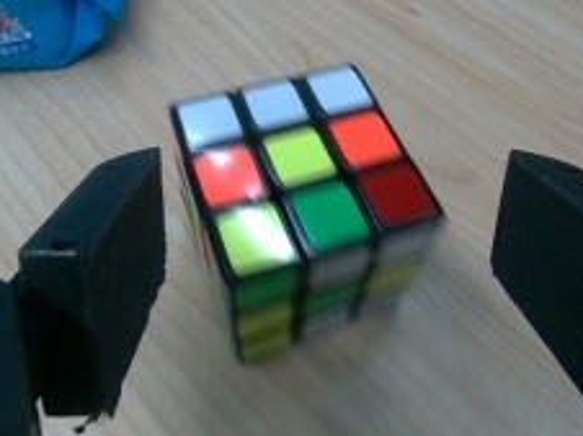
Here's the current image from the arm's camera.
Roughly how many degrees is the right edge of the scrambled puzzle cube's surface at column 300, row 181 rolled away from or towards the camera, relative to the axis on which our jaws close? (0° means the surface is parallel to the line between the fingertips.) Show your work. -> Normal (right, down, forward): x=0.06, y=-0.50, z=-0.86
Line between the fingertips: x=1.00, y=0.00, z=0.04
Result: 2° away.
